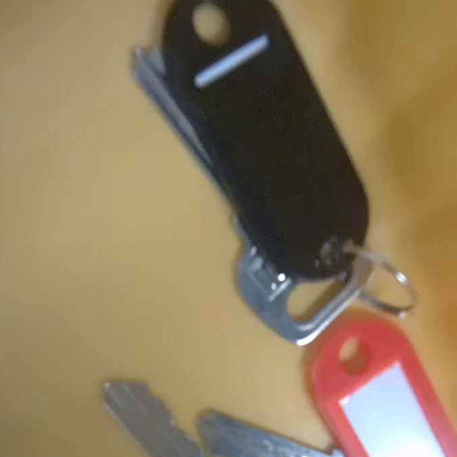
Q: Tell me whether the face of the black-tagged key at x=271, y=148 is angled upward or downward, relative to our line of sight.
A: up
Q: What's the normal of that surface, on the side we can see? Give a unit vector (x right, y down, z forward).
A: (0.04, -0.13, -0.99)
